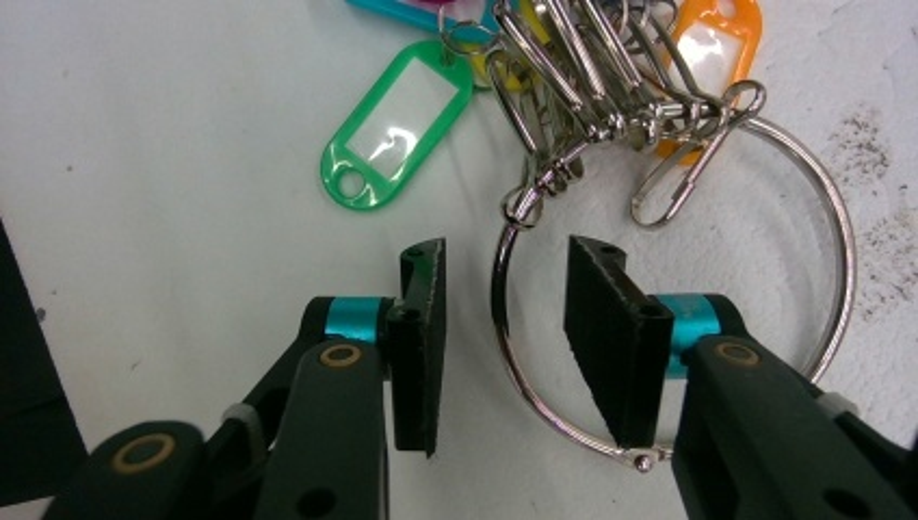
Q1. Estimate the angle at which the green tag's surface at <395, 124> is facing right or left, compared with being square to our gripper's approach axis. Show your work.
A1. Normal (right, down, forward): [0.01, 0.00, -1.00]
Fingers: [-0.01, -0.31, 0.95]
Result: 0 degrees

